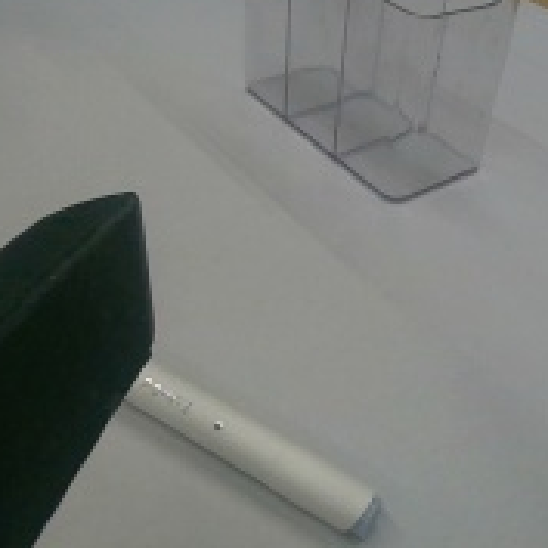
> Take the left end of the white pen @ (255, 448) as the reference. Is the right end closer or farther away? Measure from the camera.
Closer
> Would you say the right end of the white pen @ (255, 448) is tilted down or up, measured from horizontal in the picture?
Down
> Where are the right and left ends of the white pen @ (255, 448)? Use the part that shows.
(376, 517) and (135, 379)
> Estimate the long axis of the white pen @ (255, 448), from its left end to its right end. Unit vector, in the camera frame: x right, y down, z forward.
[0.83, 0.41, -0.38]
